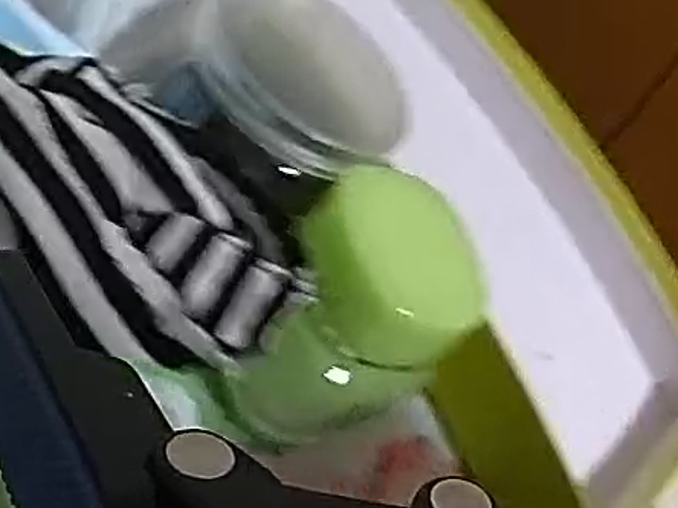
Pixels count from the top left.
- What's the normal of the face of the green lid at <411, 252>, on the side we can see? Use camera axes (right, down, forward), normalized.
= (0.61, -0.51, -0.60)
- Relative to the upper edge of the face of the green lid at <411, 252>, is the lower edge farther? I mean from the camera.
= No.
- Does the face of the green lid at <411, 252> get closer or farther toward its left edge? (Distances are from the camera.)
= Closer.
